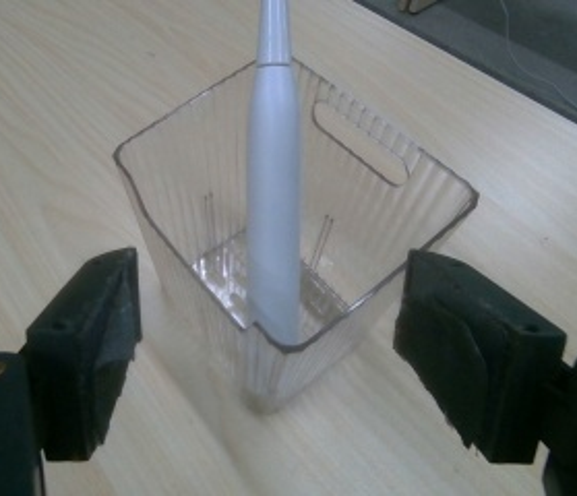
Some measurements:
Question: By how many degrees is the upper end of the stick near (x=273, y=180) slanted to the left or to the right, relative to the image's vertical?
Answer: 0 degrees

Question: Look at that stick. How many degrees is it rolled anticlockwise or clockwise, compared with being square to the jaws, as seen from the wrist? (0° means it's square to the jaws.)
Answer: anticlockwise by 1 degree

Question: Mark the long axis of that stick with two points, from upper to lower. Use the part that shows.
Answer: (x=273, y=0) and (x=273, y=343)

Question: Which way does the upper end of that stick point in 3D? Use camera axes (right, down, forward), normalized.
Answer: x=0.00, y=-0.99, z=-0.15

